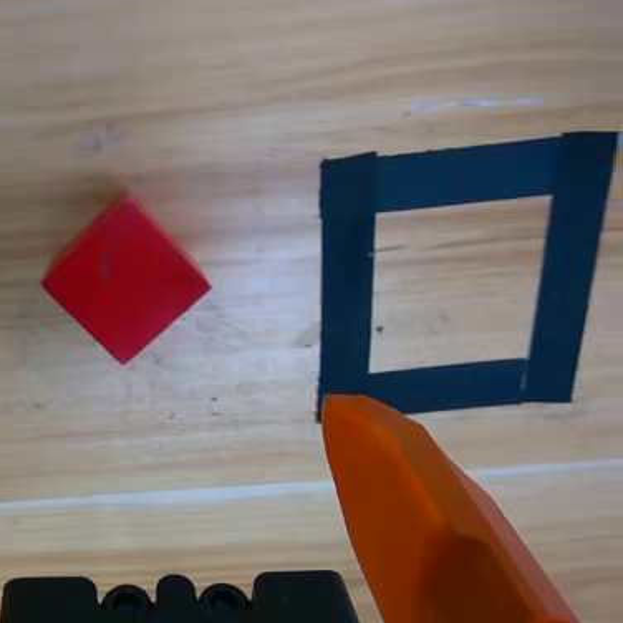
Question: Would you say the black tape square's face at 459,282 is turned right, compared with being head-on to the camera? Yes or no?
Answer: yes

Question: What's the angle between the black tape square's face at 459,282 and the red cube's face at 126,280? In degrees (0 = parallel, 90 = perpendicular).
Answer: 1 deg

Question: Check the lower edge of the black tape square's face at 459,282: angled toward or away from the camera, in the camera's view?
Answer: away from the camera

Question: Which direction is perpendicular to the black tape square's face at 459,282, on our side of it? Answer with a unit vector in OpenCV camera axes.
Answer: x=0.26, y=0.25, z=-0.93

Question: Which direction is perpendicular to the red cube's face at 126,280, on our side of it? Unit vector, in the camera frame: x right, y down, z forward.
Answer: x=0.26, y=0.26, z=-0.93

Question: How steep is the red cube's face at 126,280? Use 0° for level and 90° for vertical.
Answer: 1 deg

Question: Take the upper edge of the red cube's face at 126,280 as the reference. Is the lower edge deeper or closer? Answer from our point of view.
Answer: deeper

